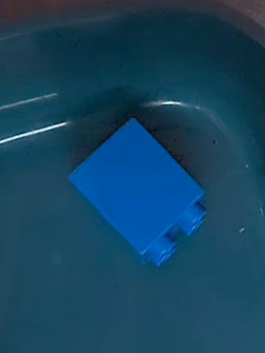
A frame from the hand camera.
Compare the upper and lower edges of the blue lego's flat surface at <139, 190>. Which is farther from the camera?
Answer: Upper.
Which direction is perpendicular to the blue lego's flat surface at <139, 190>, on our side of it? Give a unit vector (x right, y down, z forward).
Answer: x=-0.04, y=-0.21, z=-0.98
